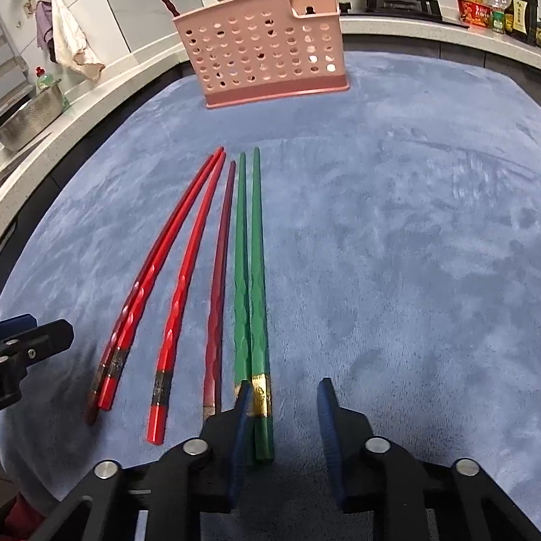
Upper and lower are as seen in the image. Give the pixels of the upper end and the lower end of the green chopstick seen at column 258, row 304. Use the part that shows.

column 256, row 147 and column 265, row 462

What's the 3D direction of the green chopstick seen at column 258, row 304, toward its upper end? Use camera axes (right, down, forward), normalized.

(-0.04, -0.79, 0.61)

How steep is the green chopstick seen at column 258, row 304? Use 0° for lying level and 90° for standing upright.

1°

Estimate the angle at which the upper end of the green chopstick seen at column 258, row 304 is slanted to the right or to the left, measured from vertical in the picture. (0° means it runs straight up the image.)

Left by 2°

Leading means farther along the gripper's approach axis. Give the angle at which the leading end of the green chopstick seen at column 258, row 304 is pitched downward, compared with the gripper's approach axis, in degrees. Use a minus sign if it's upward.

-46

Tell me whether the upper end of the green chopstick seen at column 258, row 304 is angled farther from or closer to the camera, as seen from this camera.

Farther

